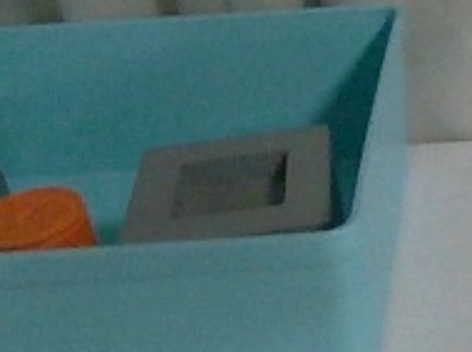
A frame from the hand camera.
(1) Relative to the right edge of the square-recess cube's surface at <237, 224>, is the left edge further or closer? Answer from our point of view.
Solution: further
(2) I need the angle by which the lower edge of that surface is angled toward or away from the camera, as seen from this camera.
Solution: 55° toward
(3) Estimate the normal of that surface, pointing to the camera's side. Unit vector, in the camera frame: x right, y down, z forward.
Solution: (-0.22, -0.82, -0.52)
